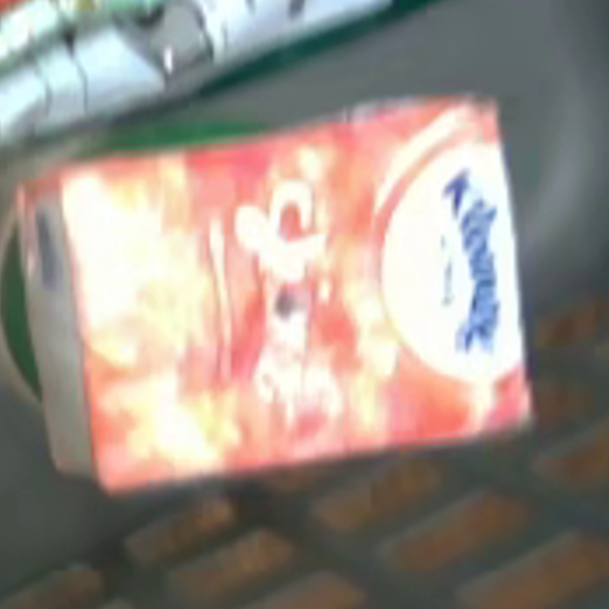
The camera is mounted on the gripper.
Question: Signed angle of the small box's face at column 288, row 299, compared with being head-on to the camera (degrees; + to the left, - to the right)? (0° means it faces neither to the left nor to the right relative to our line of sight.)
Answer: -29

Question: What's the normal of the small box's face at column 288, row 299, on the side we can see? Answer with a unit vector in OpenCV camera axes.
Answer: x=0.49, y=0.03, z=-0.87

